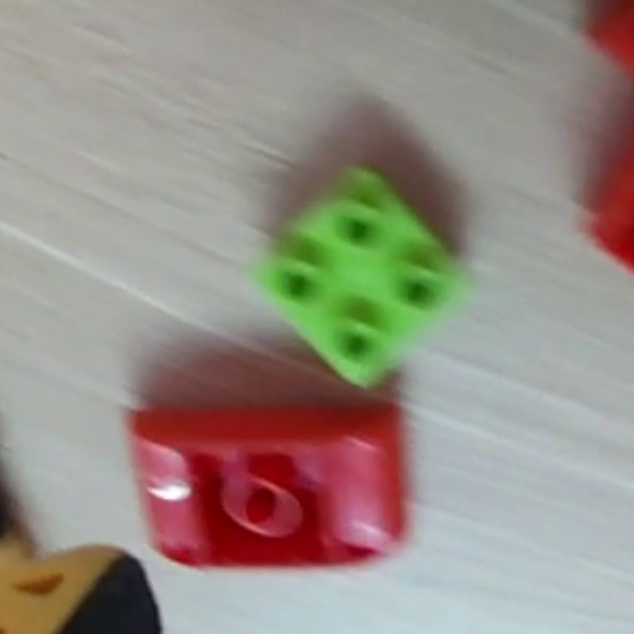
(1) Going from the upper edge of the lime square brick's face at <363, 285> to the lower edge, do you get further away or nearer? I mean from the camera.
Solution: further away
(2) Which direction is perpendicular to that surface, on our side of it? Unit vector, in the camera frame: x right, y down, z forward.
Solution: [-0.11, 0.33, -0.94]
